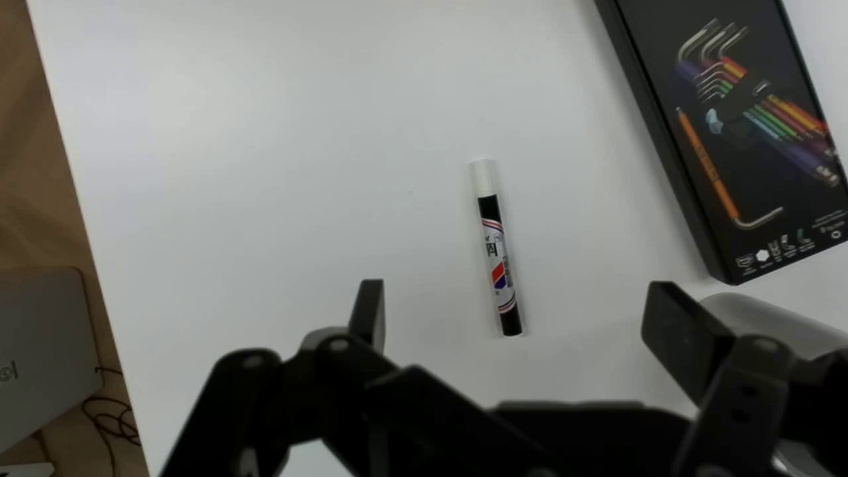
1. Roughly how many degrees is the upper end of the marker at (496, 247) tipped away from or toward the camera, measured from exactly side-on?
11° toward the camera
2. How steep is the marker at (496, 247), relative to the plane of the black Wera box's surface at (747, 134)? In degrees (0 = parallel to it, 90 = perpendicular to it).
0°
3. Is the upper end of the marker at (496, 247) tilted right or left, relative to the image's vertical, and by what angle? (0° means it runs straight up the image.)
11° left
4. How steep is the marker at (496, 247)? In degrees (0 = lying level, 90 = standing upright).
0°
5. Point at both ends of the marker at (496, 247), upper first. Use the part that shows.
(480, 160) and (512, 336)
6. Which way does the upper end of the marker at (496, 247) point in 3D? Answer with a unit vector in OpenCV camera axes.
x=-0.20, y=-0.97, z=-0.14
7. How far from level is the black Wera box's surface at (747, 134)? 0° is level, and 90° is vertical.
0°
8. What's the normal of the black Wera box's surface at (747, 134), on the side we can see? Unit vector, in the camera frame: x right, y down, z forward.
x=-0.10, y=0.17, z=-0.98
